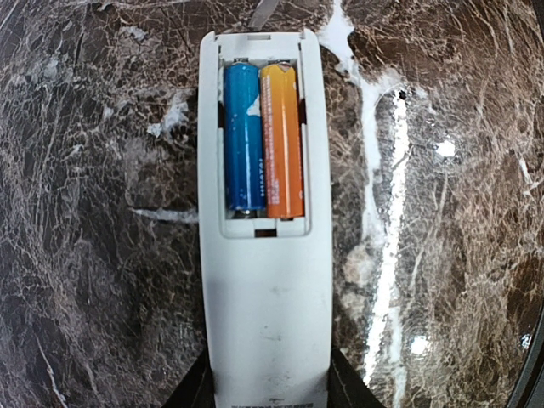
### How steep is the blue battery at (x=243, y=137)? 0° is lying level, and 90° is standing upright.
0 deg

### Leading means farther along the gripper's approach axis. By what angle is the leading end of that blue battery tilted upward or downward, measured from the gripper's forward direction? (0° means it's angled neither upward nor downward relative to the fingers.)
upward by 66 deg

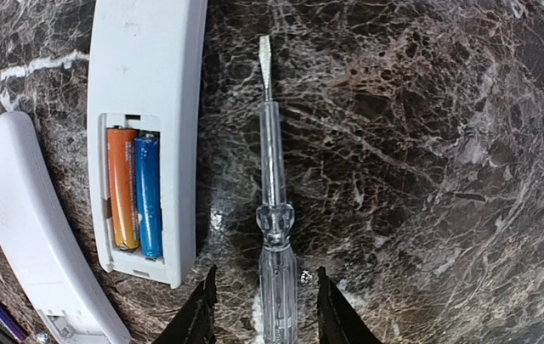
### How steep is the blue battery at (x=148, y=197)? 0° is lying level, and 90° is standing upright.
0 deg

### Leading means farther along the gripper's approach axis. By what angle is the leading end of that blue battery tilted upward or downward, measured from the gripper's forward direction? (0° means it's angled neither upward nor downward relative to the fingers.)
upward by 73 deg

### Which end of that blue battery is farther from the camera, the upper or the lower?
the lower end

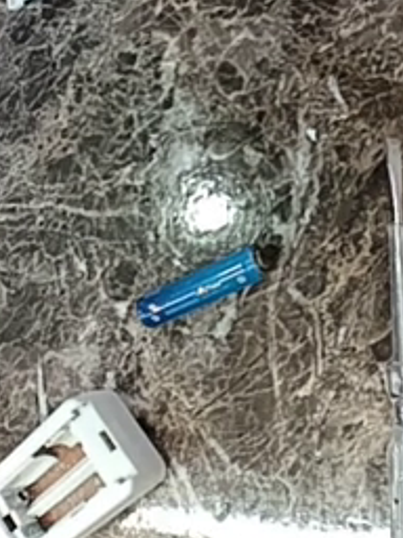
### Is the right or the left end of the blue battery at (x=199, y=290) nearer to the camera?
the right end

